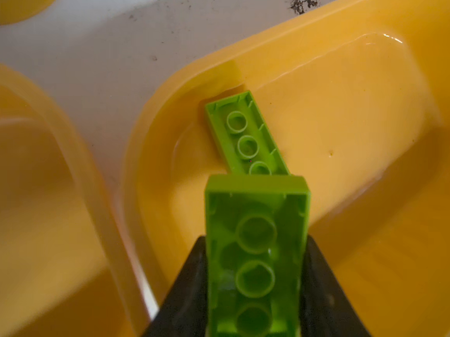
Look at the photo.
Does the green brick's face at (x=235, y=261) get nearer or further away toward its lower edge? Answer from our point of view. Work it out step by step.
Normal (right, down, forward): (-0.08, 0.31, -0.95)
Result: Further away
